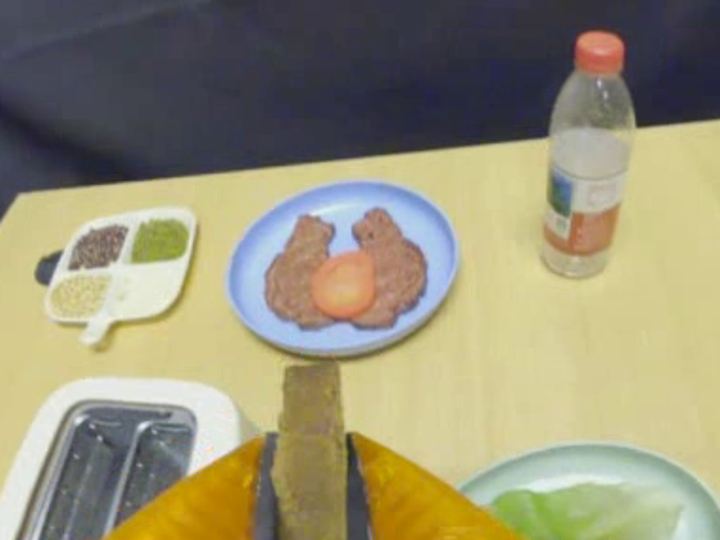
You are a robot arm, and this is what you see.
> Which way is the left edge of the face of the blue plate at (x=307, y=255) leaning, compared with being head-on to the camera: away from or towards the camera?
away
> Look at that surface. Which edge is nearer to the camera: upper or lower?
lower
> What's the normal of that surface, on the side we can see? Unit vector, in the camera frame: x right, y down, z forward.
[-0.19, -0.59, -0.78]
